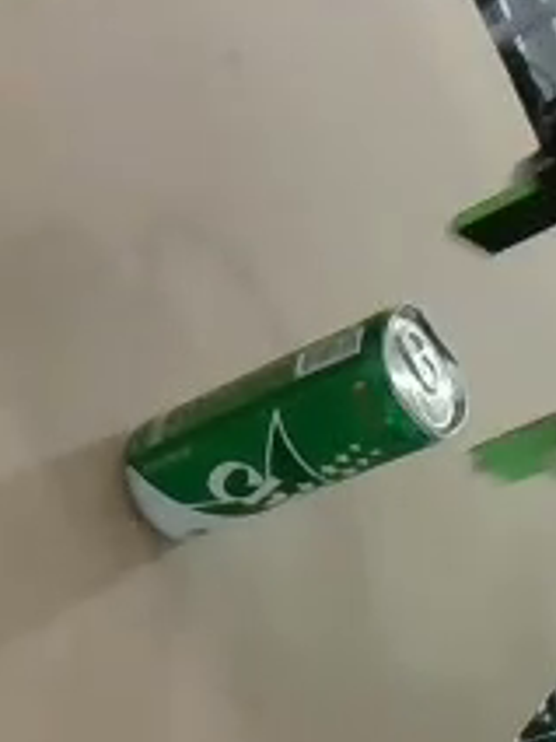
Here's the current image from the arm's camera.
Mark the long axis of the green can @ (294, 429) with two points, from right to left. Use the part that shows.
(457, 364) and (132, 497)
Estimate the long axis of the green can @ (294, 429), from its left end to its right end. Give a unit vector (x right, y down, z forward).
(0.79, -0.35, -0.50)
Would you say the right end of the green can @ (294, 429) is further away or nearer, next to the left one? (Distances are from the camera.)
Nearer.
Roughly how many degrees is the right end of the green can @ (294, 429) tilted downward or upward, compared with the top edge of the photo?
Up by 22 degrees.
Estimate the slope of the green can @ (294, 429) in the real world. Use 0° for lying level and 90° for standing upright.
87 degrees.
